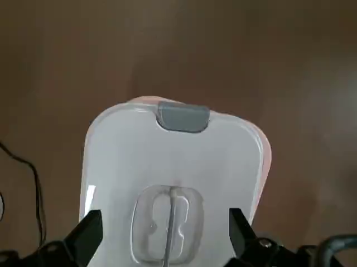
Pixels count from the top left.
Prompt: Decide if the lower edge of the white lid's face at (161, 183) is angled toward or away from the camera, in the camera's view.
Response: Away.

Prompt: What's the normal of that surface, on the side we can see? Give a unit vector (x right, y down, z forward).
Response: [0.10, 0.19, -0.98]

